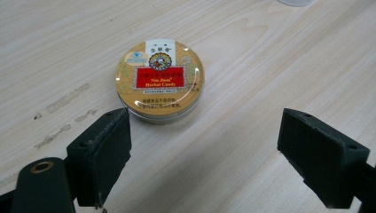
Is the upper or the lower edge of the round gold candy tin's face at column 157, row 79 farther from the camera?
upper

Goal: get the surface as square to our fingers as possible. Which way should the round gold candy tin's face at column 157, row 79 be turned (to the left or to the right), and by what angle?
turn it left by 3°

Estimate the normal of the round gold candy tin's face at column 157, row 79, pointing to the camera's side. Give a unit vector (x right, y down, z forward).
[0.04, -0.39, -0.92]

